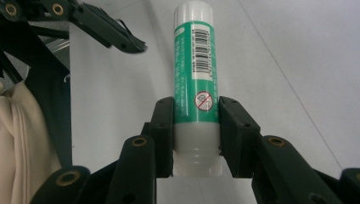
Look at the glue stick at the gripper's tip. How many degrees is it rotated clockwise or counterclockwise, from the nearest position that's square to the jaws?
0°

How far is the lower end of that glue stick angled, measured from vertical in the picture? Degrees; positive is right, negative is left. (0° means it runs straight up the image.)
1

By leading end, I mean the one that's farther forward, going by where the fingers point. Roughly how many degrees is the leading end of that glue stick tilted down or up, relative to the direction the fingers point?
up by 61°

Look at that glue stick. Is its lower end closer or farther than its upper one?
closer

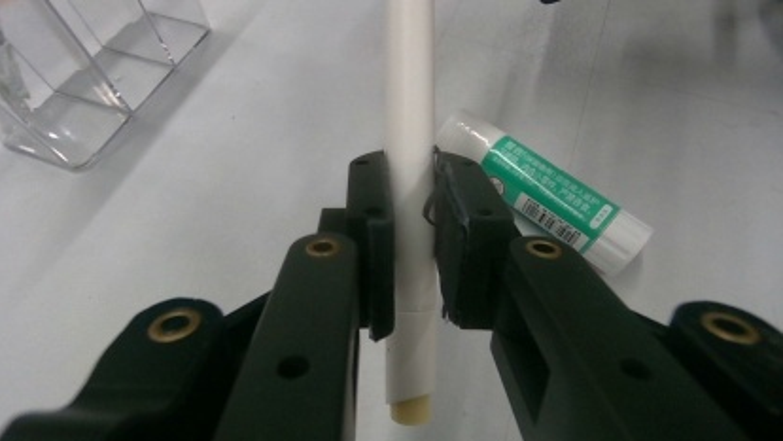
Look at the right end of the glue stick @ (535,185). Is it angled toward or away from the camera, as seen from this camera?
toward

